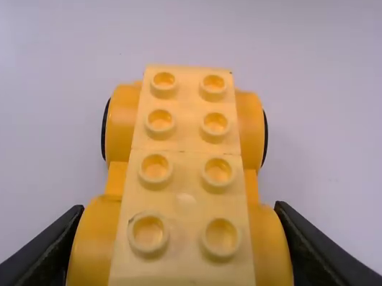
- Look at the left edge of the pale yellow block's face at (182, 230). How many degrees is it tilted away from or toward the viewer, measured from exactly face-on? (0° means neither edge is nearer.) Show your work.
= Normal (right, down, forward): (0.10, -0.56, -0.83)
Result: toward by 4°
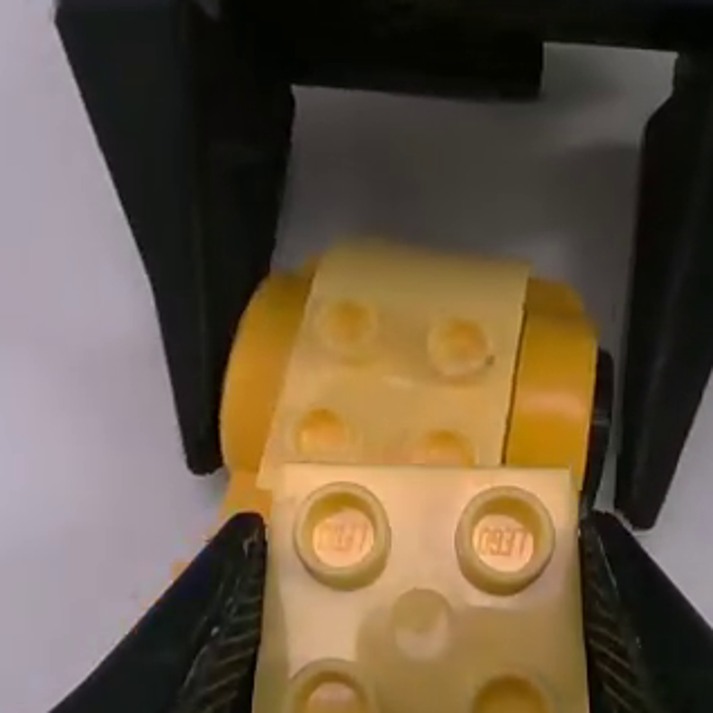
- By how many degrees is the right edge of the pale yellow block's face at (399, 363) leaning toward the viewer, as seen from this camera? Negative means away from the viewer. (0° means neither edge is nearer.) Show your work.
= Normal (right, down, forward): (-0.06, -0.40, -0.91)
Result: 1
